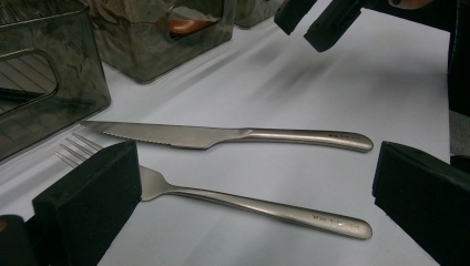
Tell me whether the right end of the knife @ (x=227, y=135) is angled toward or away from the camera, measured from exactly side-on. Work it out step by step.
Ends: right (x=373, y=139); left (x=77, y=132)
Axis, left to right (right, down, forward): (0.99, 0.03, 0.14)
Result: away from the camera
